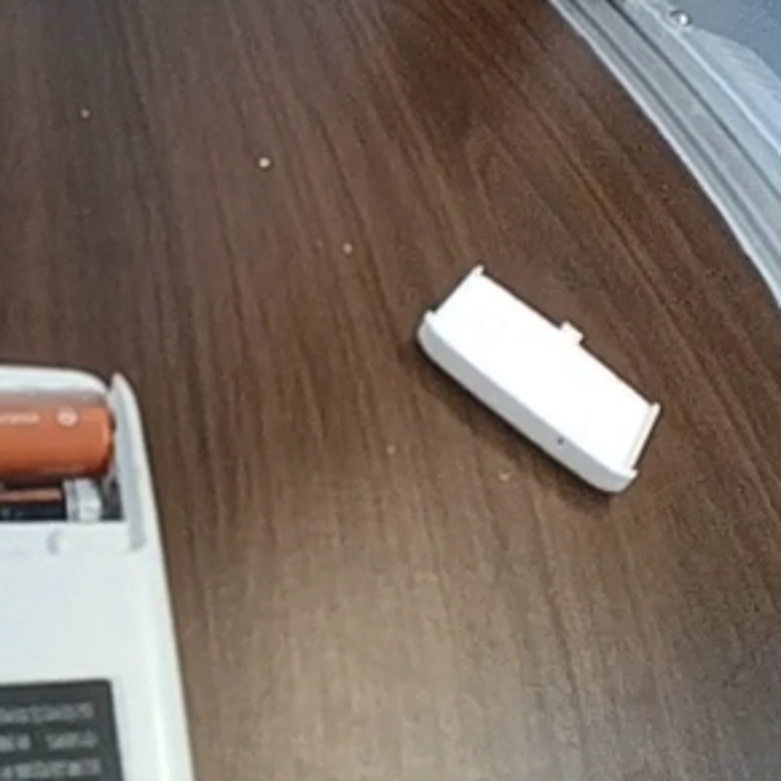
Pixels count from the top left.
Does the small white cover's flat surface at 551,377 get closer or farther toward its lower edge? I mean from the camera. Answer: closer
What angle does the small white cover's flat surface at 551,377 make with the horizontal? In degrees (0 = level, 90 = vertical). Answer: 3°
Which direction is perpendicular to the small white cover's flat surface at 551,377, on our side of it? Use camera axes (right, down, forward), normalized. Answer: (0.41, -0.67, -0.62)
